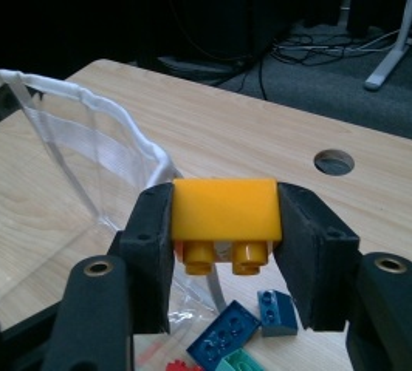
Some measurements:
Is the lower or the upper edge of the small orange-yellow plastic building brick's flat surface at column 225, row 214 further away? The upper edge.
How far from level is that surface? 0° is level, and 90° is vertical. 21°.
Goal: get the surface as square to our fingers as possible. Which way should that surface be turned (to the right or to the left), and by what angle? Turn it to the right by 2°.
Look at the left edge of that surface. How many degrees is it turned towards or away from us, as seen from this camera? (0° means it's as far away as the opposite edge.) Towards us by 4°.
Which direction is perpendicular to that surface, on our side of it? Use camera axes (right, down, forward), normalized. (0.01, -0.39, -0.92)
